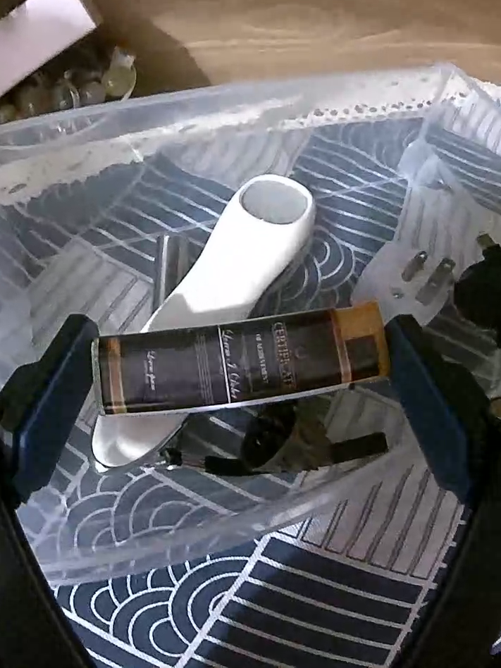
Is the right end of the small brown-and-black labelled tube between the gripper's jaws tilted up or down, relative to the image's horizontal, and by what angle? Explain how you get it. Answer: Ends: right <386, 333>; left <93, 382>
Result: up by 9°
